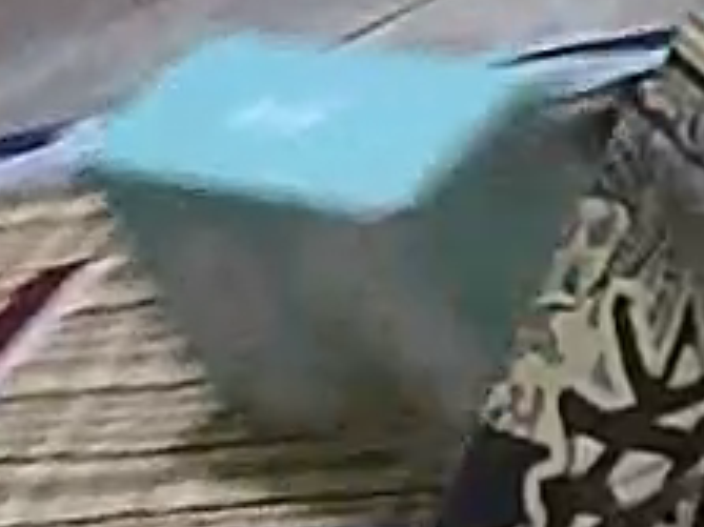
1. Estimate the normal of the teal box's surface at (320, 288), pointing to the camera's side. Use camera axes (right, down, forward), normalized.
x=-0.64, y=0.59, z=-0.48
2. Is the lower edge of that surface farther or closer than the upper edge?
Farther.
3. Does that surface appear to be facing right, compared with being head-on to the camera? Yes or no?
No.
